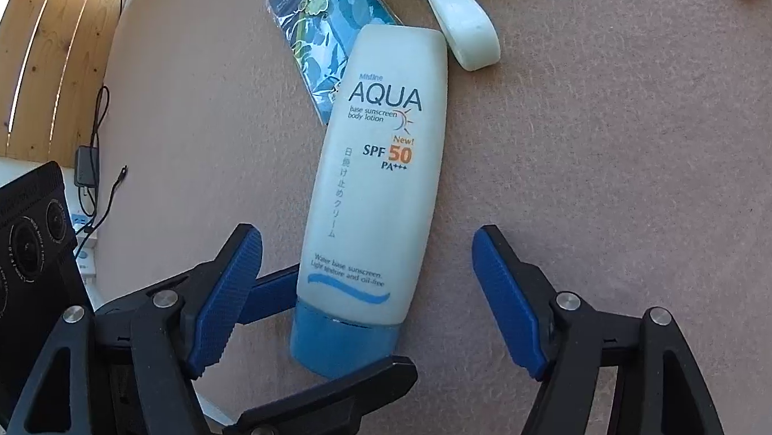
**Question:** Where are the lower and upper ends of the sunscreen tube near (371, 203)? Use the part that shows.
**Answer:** (336, 379) and (404, 24)

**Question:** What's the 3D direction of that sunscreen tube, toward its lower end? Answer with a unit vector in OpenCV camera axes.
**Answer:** [-0.18, 0.98, 0.07]

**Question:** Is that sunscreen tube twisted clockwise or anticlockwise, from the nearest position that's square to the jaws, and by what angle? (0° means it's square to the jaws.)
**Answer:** Clockwise by 12°.

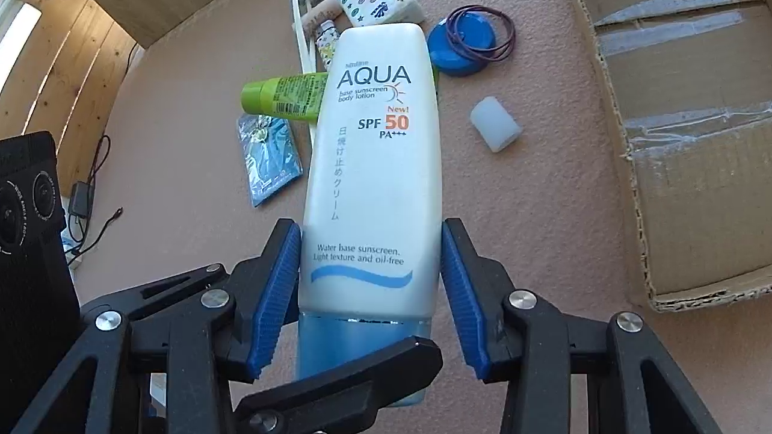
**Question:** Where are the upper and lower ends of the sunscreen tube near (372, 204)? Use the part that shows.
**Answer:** (384, 21) and (358, 385)

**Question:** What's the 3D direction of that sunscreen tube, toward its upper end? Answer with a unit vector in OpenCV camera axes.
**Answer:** [0.06, -0.98, 0.20]

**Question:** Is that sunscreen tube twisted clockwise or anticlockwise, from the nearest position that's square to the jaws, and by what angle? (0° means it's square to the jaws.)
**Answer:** Clockwise by 5°.

